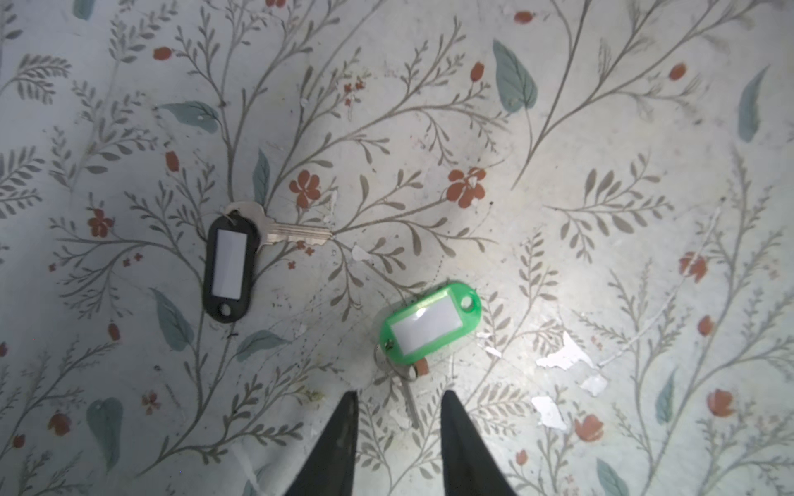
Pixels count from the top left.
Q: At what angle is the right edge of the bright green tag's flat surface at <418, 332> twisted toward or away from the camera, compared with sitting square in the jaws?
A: 5 degrees toward the camera
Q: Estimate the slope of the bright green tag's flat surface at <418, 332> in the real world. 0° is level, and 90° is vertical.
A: 3 degrees
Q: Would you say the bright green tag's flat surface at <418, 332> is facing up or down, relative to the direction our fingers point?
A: up
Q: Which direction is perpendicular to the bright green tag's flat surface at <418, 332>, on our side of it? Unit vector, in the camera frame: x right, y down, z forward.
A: [-0.08, 0.05, -1.00]
